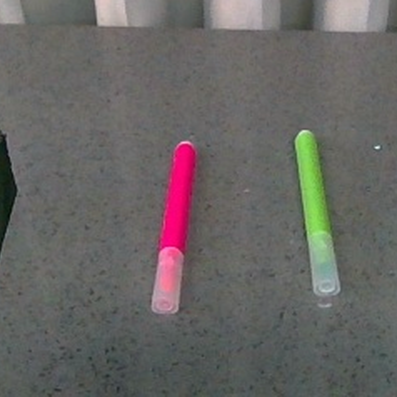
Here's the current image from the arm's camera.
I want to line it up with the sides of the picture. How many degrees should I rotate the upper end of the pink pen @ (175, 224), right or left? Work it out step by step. Ends: upper (186, 142); lower (164, 313)
Result: Turn it left by 7 degrees
